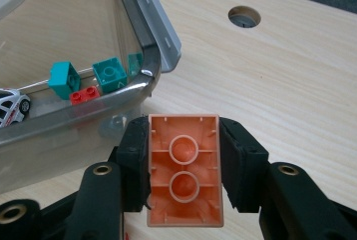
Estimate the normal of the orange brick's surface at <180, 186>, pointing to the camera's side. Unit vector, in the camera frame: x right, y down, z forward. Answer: x=0.04, y=-0.18, z=-0.98
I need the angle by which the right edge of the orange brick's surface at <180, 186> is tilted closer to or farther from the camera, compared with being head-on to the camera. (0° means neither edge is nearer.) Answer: farther from the camera by 3 degrees
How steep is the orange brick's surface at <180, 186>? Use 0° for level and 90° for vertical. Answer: 15 degrees
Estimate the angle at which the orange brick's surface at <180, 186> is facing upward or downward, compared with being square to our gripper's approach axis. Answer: upward by 29 degrees
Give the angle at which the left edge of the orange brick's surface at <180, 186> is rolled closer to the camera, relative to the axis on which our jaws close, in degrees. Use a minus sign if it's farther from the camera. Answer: -2
